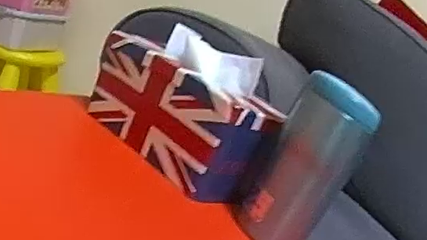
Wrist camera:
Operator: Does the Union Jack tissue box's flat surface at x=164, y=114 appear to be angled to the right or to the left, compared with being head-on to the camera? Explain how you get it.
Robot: Normal (right, down, forward): x=-0.59, y=-0.09, z=-0.80
Result: left
